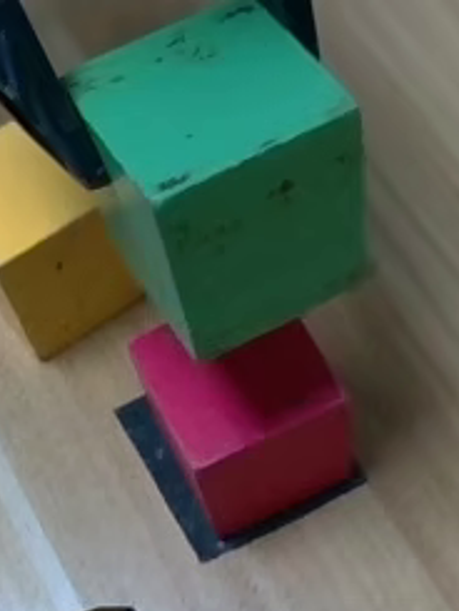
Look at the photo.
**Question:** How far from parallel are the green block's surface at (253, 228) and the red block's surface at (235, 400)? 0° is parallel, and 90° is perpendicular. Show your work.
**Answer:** Normal (right, down, forward): (0.43, 0.58, -0.69)
Other normal: (-0.11, -0.59, -0.80)
Result: 81°

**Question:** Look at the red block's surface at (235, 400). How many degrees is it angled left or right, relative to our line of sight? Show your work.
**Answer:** Normal (right, down, forward): (-0.11, -0.59, -0.80)
Result: 8° left

